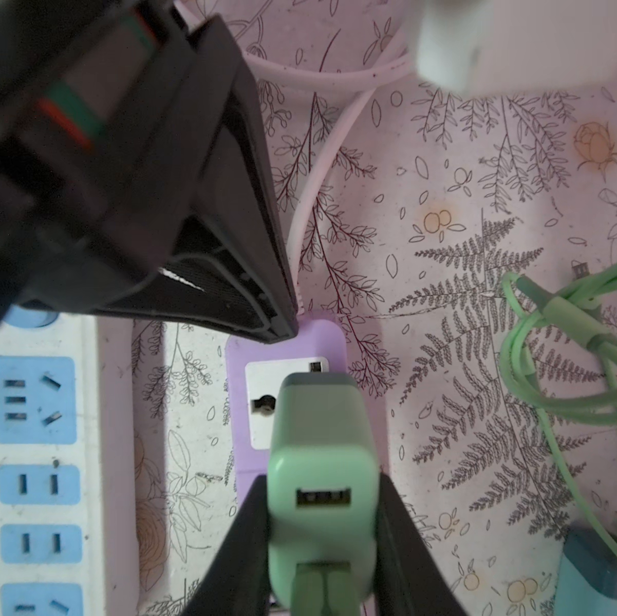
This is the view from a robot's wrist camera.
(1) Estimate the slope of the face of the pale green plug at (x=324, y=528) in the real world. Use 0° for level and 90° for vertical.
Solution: 3°
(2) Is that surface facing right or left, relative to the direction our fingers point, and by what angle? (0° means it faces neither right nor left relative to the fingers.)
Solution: right by 1°
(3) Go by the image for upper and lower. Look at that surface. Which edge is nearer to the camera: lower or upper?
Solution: upper
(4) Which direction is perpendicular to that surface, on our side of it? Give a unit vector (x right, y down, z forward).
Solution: [-0.02, 0.15, -0.99]
